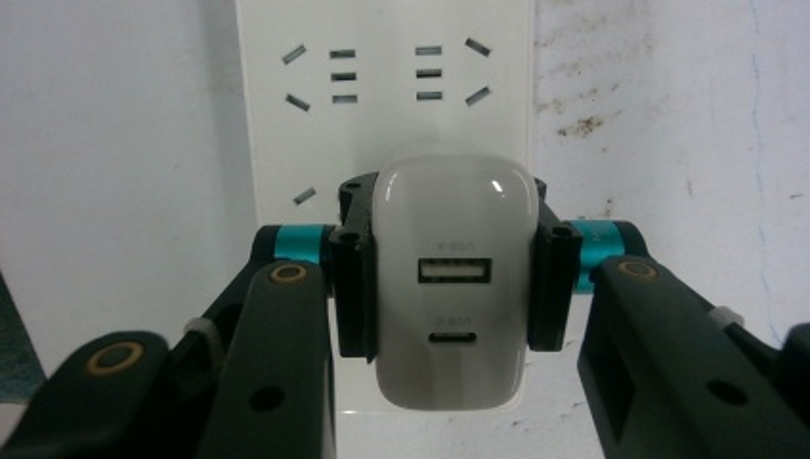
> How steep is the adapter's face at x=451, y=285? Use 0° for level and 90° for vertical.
3 degrees
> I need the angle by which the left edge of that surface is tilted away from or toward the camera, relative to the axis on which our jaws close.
1 degree away
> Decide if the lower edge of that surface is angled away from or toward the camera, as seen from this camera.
away
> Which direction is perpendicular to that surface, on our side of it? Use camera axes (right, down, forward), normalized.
(0.00, 0.26, -0.97)
